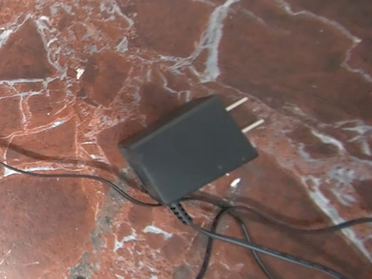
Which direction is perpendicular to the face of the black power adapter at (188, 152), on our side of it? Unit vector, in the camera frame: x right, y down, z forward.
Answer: x=0.41, y=-0.01, z=-0.91
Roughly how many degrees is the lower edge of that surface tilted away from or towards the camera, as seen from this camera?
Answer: 2° away from the camera.
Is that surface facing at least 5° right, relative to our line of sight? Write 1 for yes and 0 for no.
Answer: 1
